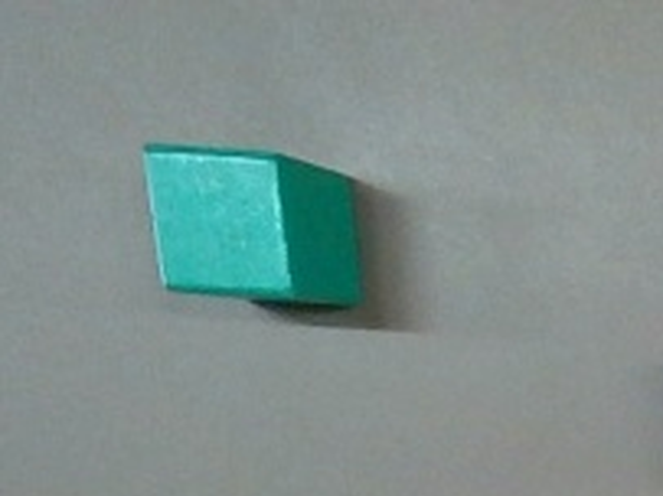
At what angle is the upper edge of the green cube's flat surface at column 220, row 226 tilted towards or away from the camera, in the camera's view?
away from the camera by 4 deg
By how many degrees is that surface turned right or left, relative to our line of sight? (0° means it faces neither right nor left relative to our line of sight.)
left by 32 deg
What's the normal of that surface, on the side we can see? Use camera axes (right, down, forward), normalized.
x=-0.47, y=-0.07, z=-0.88
